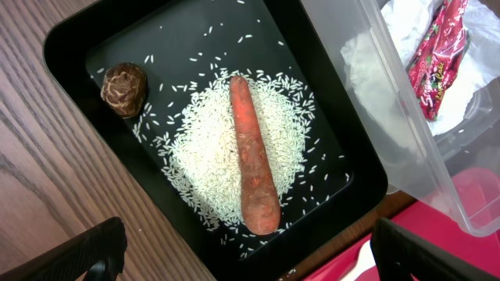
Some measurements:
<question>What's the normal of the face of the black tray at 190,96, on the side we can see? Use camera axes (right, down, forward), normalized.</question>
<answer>x=0.20, y=0.15, z=-0.97</answer>
